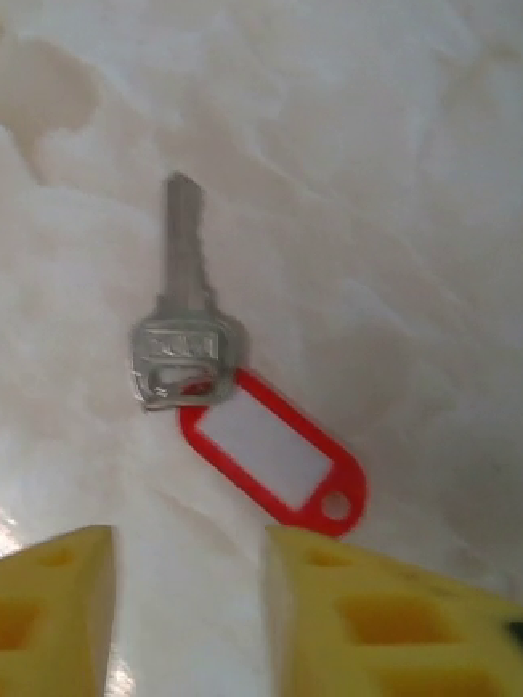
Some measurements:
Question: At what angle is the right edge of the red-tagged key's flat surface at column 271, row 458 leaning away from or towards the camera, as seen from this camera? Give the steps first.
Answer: Normal (right, down, forward): (-0.01, 0.04, -1.00)
Result: 0°.

